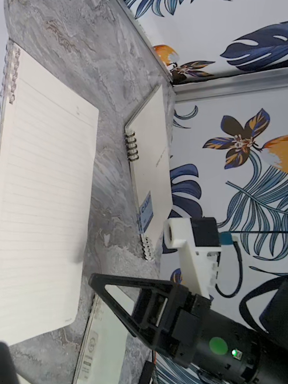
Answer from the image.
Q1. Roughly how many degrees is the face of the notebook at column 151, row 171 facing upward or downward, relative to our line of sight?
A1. 5 degrees down

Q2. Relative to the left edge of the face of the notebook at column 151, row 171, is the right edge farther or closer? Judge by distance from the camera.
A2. farther

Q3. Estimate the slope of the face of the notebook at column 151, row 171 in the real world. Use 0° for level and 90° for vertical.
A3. 0 degrees

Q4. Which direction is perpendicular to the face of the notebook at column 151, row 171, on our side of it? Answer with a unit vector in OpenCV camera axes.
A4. (0.95, 0.06, -0.30)

